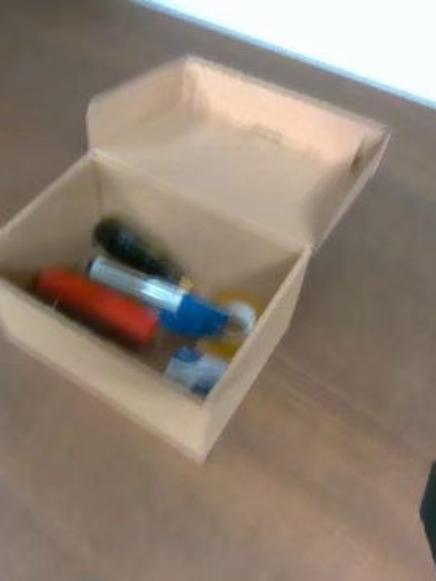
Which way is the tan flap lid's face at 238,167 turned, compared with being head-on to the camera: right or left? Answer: right
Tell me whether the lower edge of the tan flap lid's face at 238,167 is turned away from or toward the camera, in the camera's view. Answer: toward the camera
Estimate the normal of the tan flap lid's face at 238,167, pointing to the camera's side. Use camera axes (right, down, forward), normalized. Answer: x=0.17, y=-0.71, z=-0.69
